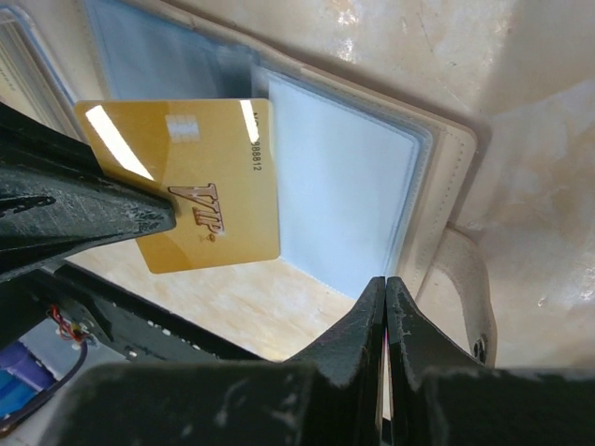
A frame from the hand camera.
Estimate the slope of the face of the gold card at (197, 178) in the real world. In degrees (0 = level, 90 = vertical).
45°

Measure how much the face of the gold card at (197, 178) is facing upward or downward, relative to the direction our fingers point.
3° upward

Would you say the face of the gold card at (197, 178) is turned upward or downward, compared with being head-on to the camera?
Downward

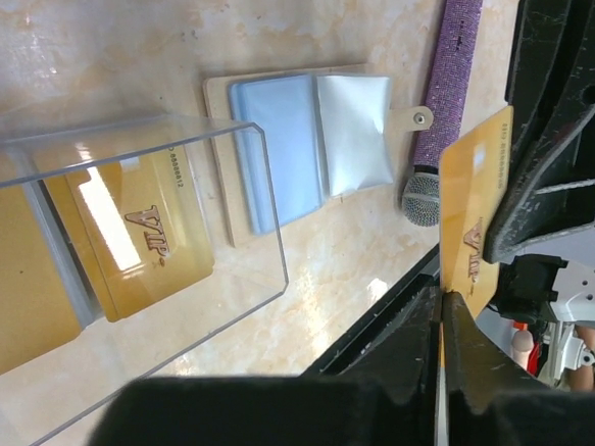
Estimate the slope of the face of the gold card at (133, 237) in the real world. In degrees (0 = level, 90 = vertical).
1°

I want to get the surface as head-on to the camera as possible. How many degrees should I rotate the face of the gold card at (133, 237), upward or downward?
Turn it 12° upward

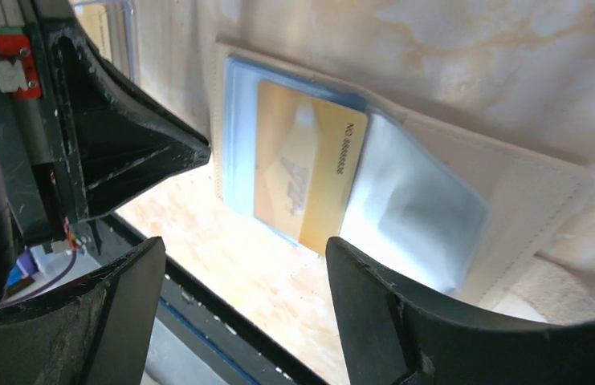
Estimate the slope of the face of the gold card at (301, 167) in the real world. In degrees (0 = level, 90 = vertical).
1°

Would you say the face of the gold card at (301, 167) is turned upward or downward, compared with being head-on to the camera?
Downward

